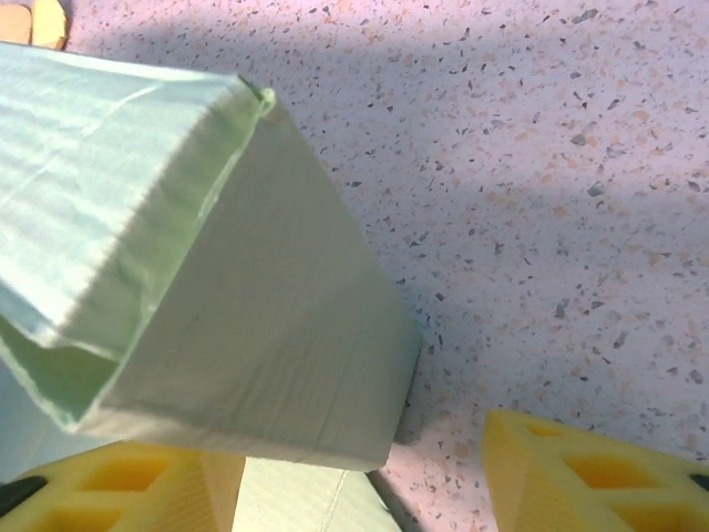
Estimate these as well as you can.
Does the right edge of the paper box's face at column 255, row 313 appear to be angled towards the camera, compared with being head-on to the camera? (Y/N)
N
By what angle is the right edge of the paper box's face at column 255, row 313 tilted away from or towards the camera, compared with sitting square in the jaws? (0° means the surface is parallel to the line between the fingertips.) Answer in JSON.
{"direction": "away", "degrees": 61}
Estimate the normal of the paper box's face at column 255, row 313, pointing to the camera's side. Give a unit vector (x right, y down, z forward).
x=0.87, y=0.16, z=-0.47
